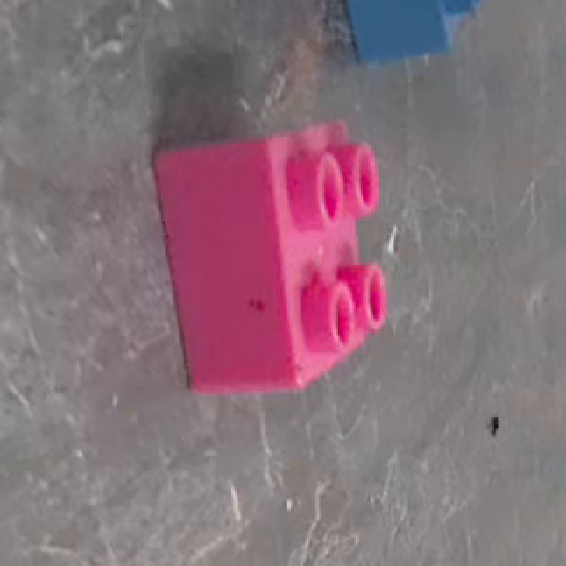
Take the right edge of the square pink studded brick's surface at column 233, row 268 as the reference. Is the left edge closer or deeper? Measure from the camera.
deeper
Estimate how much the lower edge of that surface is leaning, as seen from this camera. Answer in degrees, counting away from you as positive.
9
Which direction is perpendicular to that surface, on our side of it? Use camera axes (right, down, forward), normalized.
[-0.34, 0.15, -0.93]
